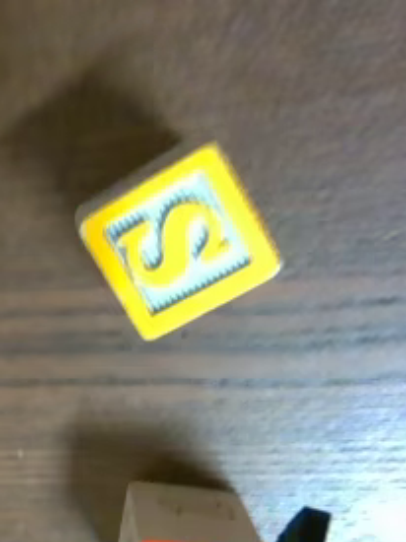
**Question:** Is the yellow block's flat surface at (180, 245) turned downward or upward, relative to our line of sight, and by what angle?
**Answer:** Down by 10 deg

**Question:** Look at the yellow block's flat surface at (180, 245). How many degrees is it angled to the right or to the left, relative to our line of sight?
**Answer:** Right by 10 deg

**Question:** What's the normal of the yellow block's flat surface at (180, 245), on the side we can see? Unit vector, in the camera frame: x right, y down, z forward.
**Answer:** (0.20, 0.20, -0.96)

